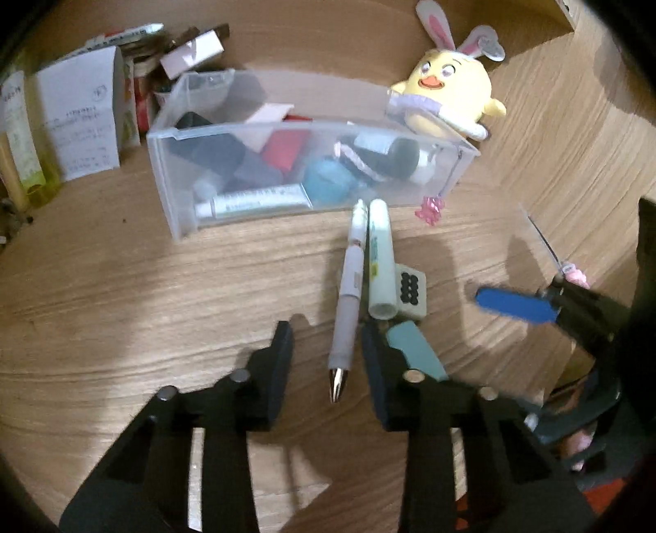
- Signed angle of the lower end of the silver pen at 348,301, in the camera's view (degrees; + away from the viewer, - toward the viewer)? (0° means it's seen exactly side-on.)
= -40
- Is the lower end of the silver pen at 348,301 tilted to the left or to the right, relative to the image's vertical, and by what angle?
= 8° to the left
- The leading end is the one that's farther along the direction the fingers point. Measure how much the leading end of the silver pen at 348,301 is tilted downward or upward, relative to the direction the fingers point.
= 34° upward
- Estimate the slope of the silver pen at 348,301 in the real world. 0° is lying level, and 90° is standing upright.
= 2°
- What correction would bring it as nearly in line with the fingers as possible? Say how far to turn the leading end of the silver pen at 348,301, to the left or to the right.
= Turn it 11° to the left
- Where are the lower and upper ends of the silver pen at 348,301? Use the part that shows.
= 333,402 and 361,199
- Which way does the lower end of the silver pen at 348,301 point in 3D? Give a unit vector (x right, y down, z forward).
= (-0.16, 0.75, -0.64)
